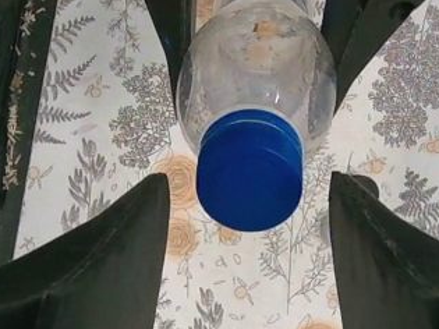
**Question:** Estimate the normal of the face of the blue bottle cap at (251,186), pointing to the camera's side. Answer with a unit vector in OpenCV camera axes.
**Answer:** x=-0.09, y=0.53, z=-0.84

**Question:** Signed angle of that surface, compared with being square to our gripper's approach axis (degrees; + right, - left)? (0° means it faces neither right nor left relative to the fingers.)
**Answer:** -2

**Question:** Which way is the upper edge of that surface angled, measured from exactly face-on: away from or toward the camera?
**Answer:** toward

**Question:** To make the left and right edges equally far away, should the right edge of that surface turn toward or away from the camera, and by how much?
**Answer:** turn it 3° away from the camera

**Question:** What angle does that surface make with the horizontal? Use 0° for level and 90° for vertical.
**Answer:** 35°

